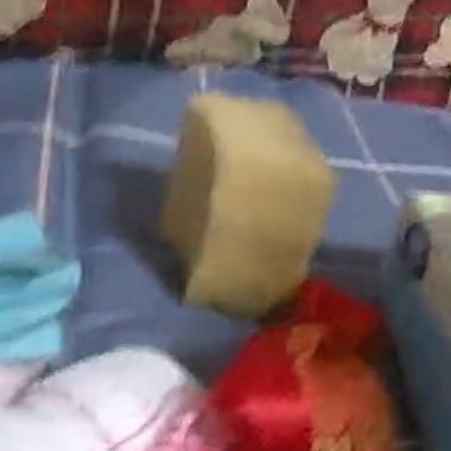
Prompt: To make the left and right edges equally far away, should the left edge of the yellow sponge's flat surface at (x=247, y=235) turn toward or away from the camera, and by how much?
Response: Turn it 8° away from the camera.

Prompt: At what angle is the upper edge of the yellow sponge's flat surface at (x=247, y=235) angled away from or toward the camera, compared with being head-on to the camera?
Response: 32° toward.

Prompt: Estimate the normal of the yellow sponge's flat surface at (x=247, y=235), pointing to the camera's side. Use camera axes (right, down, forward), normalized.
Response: [0.09, 0.52, -0.85]

